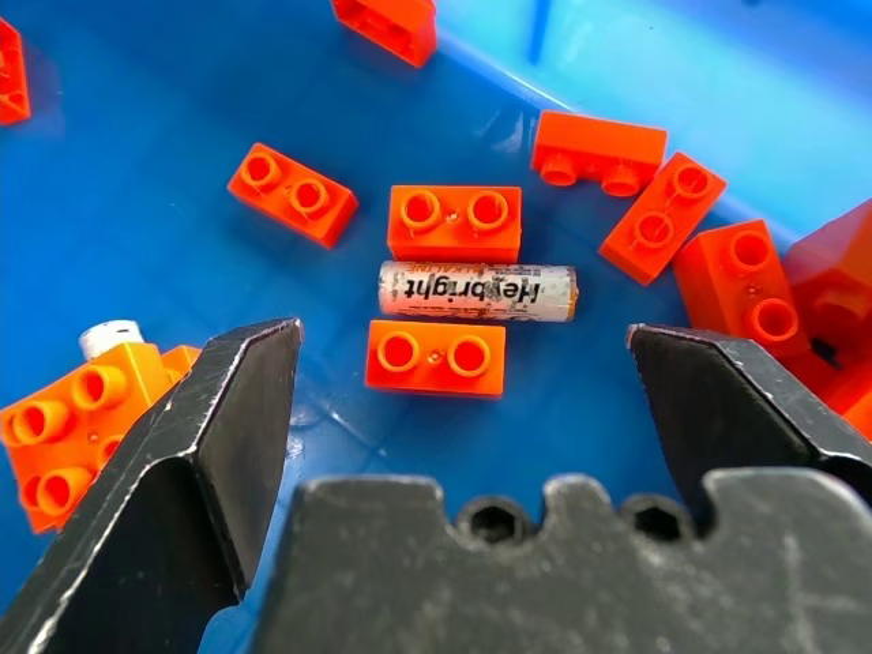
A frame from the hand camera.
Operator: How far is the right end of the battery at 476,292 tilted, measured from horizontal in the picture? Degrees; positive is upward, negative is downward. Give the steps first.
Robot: Ends: right 578,297; left 377,288
Result: -3
